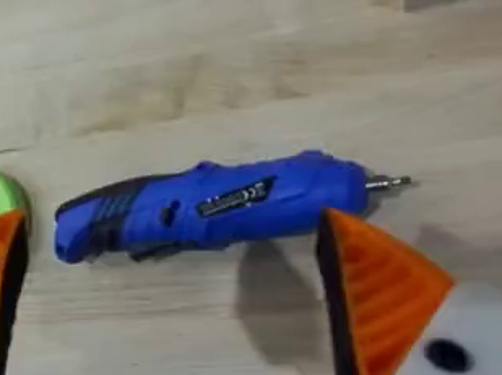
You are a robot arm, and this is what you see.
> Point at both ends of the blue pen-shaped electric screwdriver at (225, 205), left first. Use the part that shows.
(52, 231) and (409, 178)
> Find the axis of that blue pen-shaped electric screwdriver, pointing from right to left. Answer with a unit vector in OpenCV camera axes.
[-0.96, 0.15, 0.25]
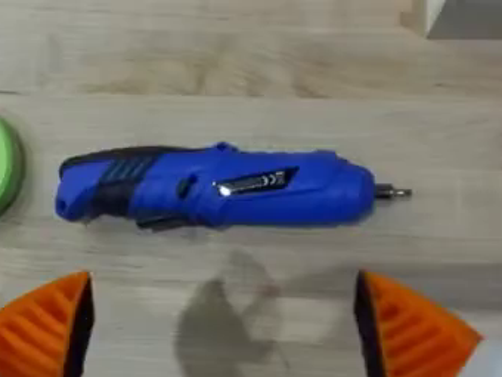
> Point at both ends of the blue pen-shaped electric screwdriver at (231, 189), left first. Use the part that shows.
(56, 183) and (410, 194)
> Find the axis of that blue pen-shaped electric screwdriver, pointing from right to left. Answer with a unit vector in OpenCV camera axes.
[-0.99, -0.04, 0.10]
